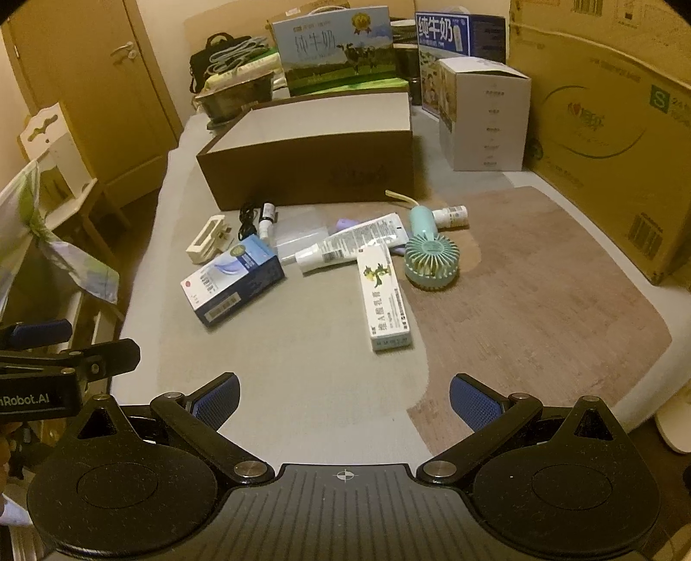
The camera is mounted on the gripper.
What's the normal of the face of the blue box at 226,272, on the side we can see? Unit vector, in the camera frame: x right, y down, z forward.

(-0.14, -0.66, -0.74)

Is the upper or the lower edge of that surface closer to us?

lower

